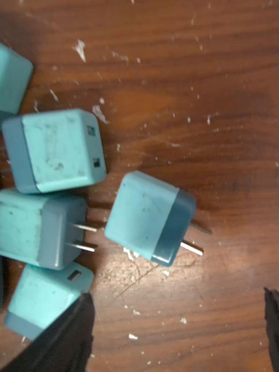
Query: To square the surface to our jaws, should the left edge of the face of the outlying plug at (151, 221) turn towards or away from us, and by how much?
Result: turn it 5 deg towards us
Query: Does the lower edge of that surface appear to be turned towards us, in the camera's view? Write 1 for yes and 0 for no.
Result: 0
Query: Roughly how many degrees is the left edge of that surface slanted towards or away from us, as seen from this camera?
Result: 10 deg away
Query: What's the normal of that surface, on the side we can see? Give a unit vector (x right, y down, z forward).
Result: x=-0.23, y=0.10, z=-0.97
